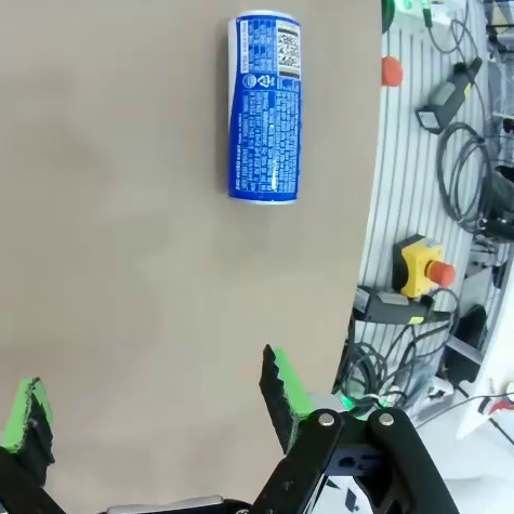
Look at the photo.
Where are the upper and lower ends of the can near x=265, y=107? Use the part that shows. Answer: x=264, y=10 and x=262, y=203
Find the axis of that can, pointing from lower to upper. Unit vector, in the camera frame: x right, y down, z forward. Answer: [0.07, -0.96, -0.28]
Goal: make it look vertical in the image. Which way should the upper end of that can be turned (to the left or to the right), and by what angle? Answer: Turn it 1° to the left.
